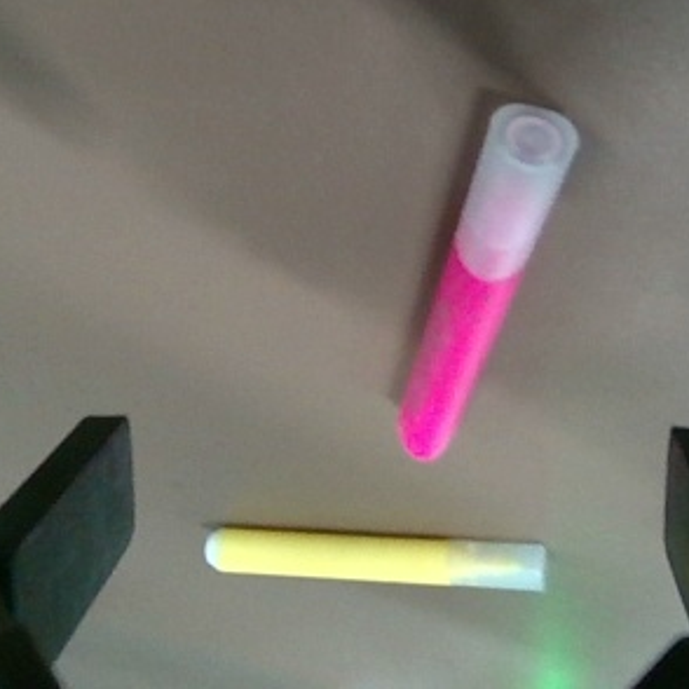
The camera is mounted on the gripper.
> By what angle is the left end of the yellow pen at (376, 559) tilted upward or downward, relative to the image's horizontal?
4 degrees up
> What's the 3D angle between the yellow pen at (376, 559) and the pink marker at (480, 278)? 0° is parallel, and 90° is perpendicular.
71 degrees
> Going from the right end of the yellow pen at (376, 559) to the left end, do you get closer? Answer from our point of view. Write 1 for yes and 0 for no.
0
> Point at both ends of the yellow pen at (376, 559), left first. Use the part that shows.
(204, 548) and (545, 569)
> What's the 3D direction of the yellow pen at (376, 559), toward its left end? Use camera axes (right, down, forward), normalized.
x=-0.95, y=-0.03, z=0.31
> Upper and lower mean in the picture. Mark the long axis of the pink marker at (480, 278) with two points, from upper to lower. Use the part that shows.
(539, 107) and (417, 458)
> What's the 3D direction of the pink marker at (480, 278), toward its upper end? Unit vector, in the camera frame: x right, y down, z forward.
x=0.07, y=-0.48, z=-0.87
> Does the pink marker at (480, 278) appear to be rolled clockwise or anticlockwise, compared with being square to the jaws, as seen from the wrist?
clockwise
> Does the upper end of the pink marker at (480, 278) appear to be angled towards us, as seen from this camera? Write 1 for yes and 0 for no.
1
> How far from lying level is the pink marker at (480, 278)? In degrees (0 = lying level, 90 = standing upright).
2 degrees
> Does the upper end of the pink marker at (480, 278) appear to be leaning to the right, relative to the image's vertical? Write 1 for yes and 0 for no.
1
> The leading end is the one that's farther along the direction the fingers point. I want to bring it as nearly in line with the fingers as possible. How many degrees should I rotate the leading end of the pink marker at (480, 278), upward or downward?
turn it 47 degrees up
